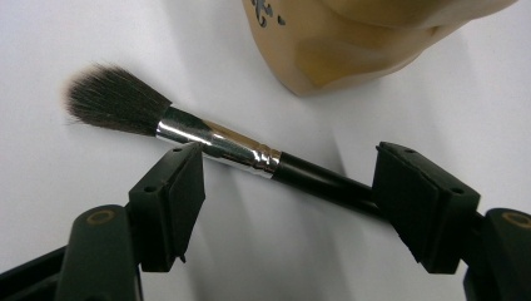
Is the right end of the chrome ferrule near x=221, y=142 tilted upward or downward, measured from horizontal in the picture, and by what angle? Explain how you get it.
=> Ends: right x=276, y=167; left x=162, y=116
Result: Downward by 24 degrees
